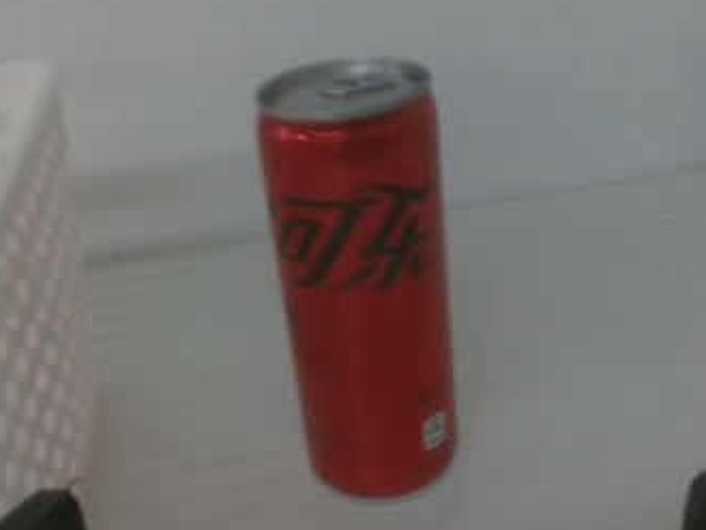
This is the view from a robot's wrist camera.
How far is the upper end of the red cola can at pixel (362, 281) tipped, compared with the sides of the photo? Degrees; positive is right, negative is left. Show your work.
Ends: upper (334, 61); lower (389, 497)
Result: -7

